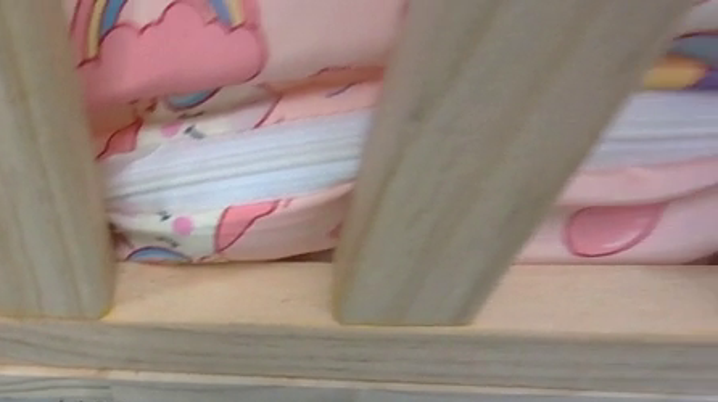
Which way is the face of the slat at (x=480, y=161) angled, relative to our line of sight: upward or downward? downward
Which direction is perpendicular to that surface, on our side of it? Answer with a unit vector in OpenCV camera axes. (0.05, 0.77, -0.63)
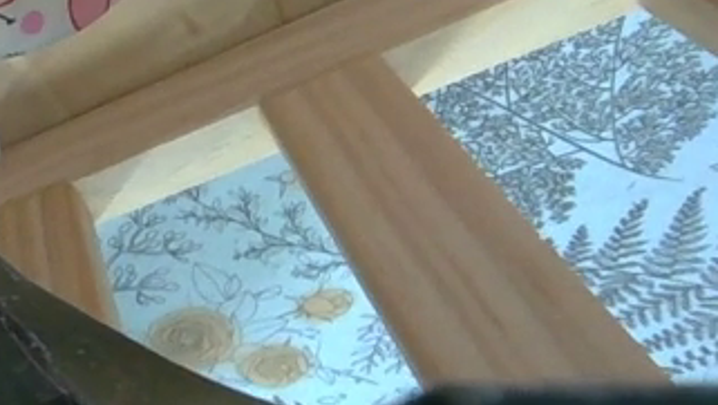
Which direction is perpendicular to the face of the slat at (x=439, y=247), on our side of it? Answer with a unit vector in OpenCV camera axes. (-0.26, -0.69, -0.67)
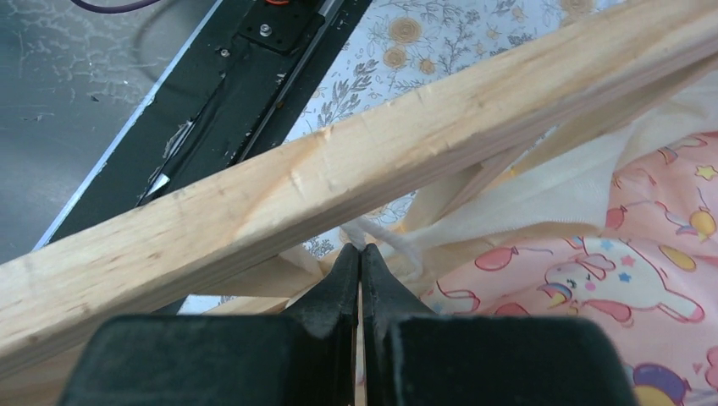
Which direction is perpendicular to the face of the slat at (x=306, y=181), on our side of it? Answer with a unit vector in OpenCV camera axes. (0.01, -0.25, -0.97)
